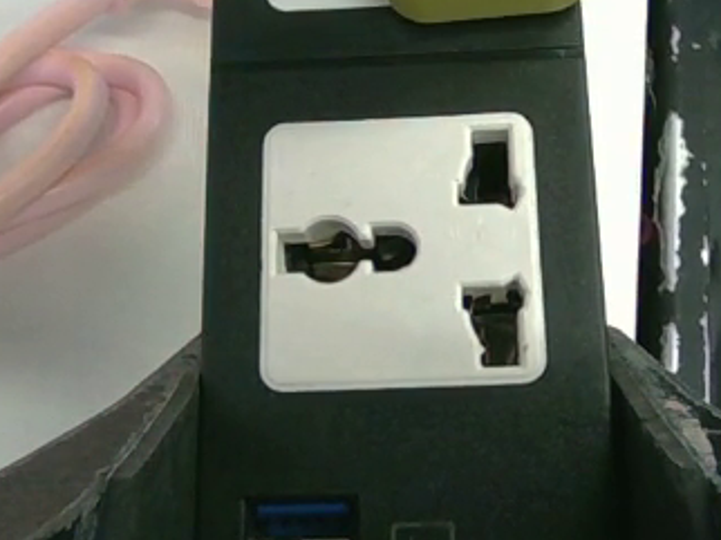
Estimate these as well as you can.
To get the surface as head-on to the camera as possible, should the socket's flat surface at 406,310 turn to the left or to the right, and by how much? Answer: Turn it 3° to the right.
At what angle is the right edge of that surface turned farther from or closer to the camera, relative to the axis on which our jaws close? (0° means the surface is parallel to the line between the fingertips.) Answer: 2° closer to the camera.
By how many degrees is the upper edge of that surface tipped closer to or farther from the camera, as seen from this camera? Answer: 9° farther from the camera.
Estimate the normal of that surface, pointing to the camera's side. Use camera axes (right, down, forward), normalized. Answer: x=-0.10, y=-0.19, z=-0.98
